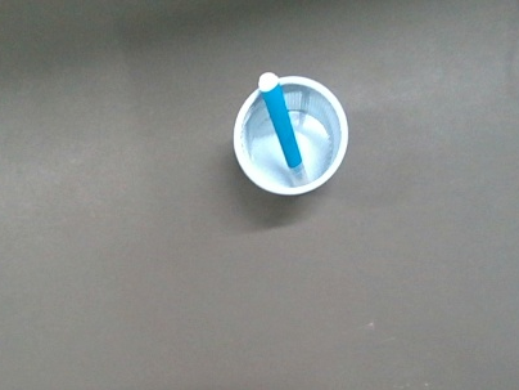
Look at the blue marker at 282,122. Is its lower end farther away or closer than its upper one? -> Farther away.
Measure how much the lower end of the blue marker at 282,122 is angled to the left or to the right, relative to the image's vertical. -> 18° right.
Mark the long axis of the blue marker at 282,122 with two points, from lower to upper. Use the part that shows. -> 297,170 and 266,73
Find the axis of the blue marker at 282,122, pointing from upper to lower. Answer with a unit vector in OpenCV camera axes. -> x=0.27, y=0.58, z=0.77
